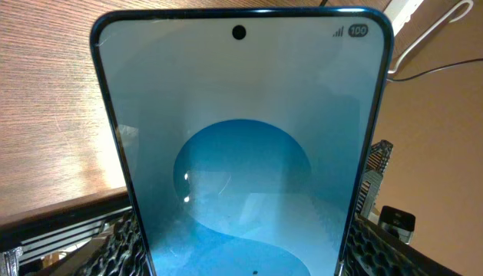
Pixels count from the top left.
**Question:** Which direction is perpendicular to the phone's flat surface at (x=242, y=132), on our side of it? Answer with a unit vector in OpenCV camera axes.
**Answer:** x=-0.03, y=0.42, z=-0.91

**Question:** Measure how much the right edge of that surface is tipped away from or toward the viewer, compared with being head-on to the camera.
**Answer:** 2 degrees toward the viewer

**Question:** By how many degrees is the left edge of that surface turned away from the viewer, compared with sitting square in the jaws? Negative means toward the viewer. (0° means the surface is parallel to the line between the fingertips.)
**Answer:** 1

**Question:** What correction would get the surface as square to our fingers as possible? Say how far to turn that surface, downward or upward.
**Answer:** turn it 1 degree downward

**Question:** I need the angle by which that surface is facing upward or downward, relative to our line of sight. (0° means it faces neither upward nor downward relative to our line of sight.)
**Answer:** 23 degrees downward

